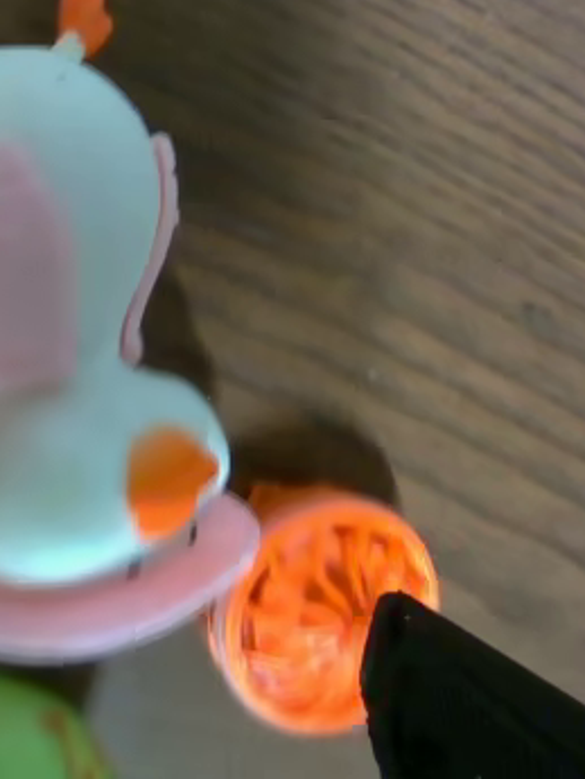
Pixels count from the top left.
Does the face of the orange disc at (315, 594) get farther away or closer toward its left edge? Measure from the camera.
Closer
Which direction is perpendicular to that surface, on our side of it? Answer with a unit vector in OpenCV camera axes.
[0.39, 0.06, -0.92]
